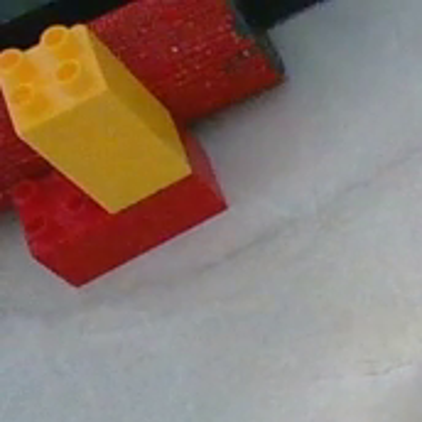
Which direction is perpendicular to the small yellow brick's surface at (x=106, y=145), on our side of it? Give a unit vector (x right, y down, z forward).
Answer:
x=0.21, y=0.63, z=-0.74
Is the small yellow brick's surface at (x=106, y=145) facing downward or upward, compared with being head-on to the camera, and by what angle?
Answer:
38 degrees down
